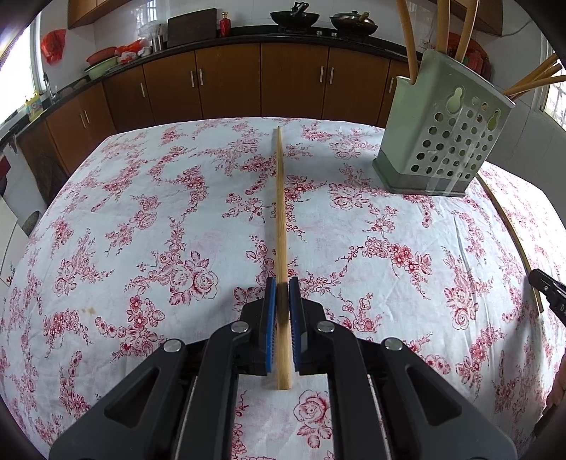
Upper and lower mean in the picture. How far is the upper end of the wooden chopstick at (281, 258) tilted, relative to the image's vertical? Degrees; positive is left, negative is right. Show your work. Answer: Ends: upper (279, 126); lower (284, 389)
Result: 1
